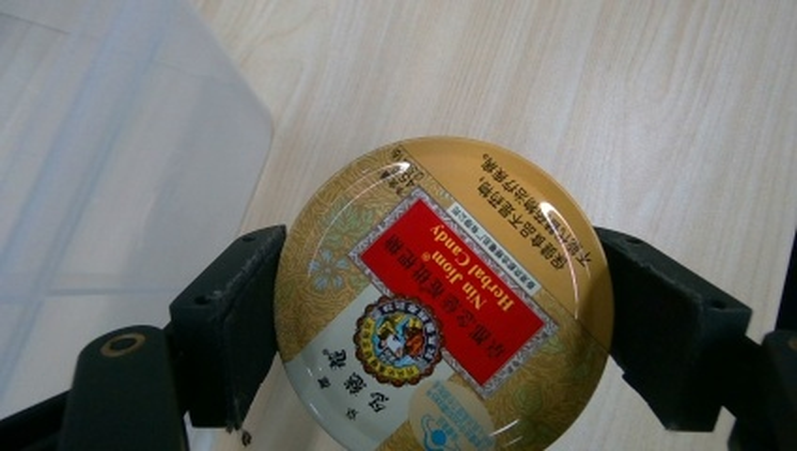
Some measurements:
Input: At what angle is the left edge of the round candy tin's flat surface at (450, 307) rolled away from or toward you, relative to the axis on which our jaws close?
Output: away from me by 2°
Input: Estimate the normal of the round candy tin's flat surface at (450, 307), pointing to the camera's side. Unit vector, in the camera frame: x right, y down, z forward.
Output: (-0.03, -0.04, -1.00)
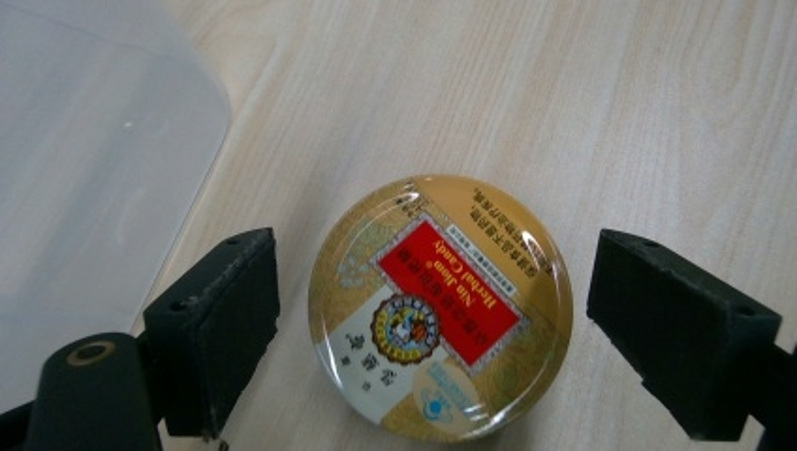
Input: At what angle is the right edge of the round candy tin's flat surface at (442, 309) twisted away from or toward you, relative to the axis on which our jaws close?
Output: toward me by 3°
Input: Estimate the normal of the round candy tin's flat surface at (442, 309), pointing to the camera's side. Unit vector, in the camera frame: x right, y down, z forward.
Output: (-0.05, -0.22, -0.97)
